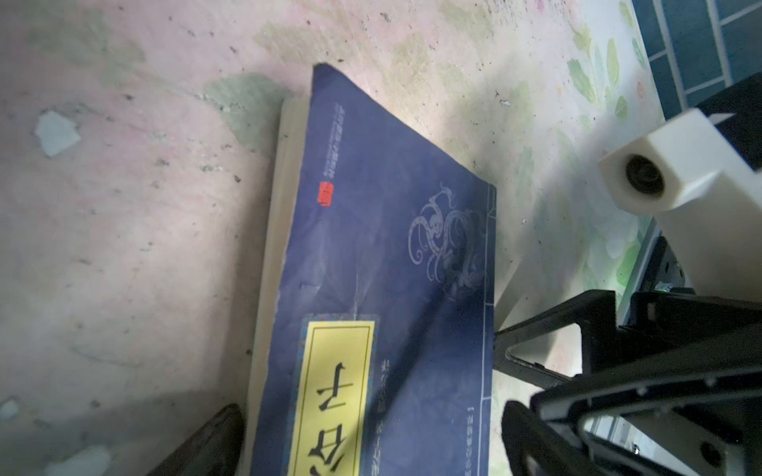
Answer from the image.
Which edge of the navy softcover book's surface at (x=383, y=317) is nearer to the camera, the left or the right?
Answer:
Left.
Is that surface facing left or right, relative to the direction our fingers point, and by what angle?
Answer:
40 degrees right.
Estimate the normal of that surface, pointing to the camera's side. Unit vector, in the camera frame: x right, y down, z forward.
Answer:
x=0.64, y=-0.08, z=-0.77
